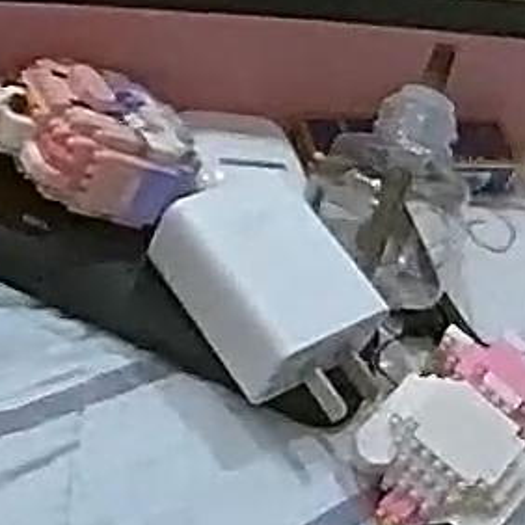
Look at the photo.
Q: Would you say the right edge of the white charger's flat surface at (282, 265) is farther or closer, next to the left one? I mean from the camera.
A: farther
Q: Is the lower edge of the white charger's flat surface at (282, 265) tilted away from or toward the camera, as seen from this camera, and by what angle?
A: toward by 41°
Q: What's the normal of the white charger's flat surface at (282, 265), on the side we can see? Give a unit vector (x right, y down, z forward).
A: (0.36, -0.61, -0.70)
